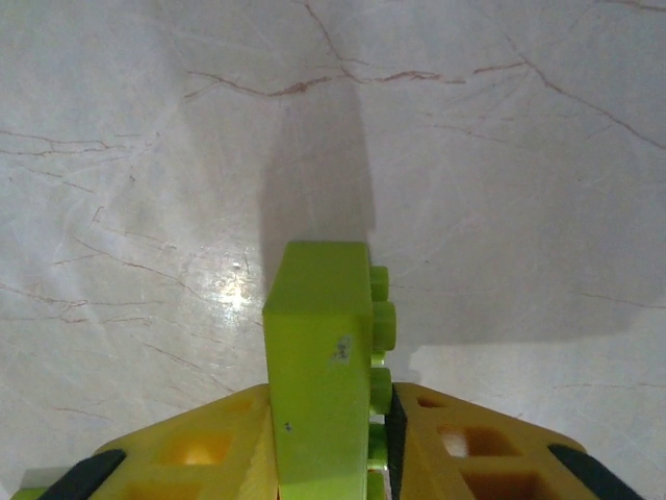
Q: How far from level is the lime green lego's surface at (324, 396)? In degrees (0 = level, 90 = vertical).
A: 3 degrees
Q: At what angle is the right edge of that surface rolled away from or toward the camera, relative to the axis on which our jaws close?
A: toward by 2 degrees
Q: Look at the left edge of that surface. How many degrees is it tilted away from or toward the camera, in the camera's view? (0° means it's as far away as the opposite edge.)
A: away by 4 degrees
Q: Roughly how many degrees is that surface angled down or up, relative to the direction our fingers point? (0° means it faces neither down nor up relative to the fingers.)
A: up by 6 degrees
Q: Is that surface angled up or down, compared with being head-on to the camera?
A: down
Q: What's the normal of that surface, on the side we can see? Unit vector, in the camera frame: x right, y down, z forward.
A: (-0.03, 0.35, -0.94)
